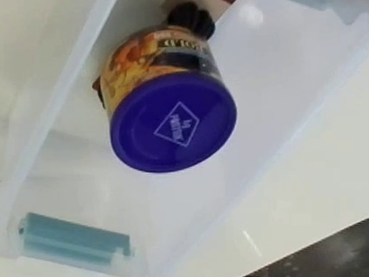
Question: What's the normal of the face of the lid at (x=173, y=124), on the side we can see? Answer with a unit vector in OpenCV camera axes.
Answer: (0.17, 0.61, -0.77)

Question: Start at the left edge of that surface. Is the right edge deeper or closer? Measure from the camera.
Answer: deeper

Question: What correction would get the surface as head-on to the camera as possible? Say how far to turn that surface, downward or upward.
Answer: turn it up by 37 deg

